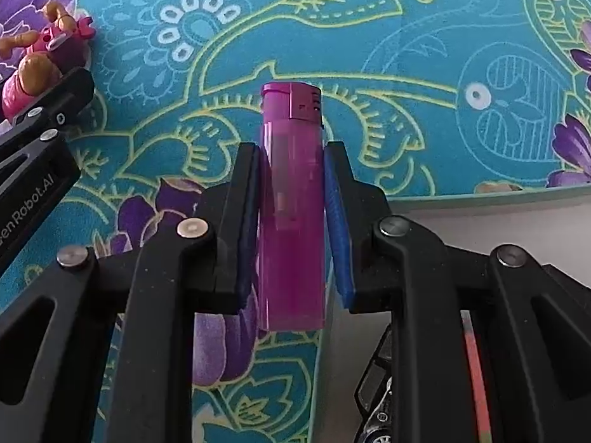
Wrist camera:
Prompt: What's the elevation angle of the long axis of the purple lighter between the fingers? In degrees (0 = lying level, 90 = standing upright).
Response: 3°.

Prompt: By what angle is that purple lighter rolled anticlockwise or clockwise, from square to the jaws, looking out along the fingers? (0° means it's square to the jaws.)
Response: Clockwise by 1°.

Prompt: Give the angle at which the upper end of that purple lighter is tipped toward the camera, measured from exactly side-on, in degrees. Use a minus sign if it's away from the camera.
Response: -4

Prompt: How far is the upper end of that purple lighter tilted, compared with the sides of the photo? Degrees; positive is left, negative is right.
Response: -1

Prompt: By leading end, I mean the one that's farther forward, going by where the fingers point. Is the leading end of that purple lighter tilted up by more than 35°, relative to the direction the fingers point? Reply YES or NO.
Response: YES

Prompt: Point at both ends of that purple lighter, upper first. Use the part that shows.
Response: (293,82) and (289,331)

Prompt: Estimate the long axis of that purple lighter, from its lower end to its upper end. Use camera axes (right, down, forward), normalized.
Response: x=0.01, y=-1.00, z=0.03

